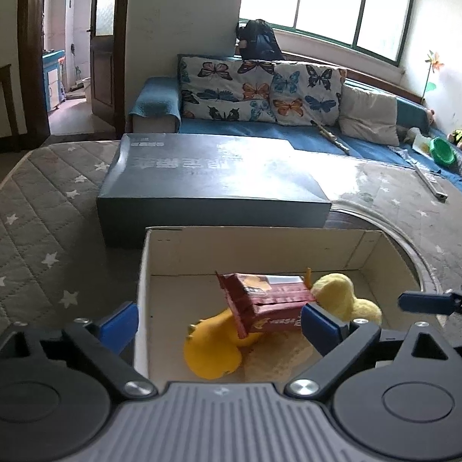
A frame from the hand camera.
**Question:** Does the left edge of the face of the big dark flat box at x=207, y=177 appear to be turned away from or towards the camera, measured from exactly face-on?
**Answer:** towards the camera

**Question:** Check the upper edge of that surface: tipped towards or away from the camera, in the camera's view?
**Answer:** away from the camera

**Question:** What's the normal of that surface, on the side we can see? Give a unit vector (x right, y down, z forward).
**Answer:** x=0.13, y=-0.76, z=-0.64

